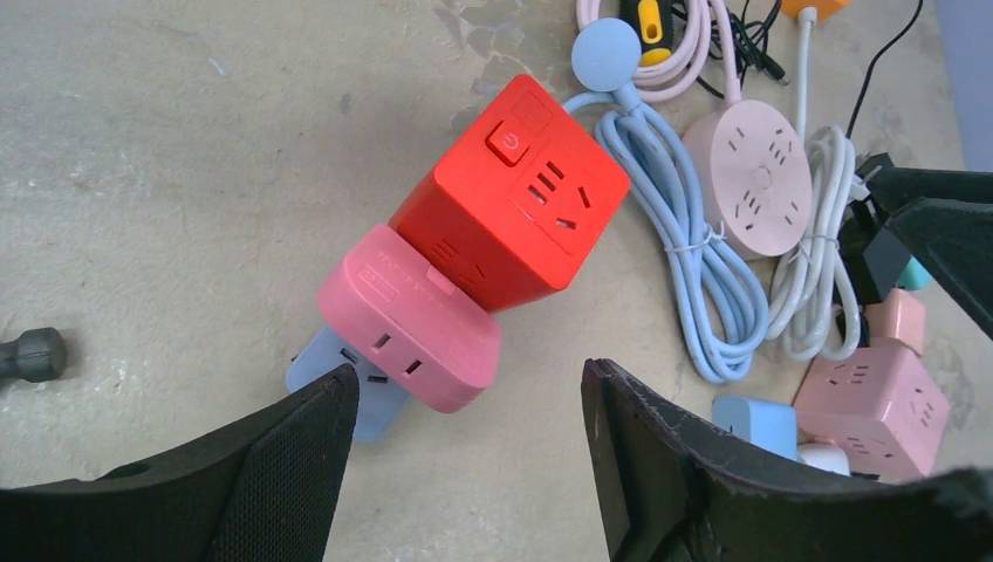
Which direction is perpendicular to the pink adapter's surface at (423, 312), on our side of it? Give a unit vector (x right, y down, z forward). x=0.66, y=-0.58, z=-0.48
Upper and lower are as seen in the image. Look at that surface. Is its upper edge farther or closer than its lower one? Farther
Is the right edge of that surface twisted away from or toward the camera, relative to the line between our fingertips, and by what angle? 41° away from the camera
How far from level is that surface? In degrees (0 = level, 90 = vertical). 37°
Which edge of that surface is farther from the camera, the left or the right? The right edge
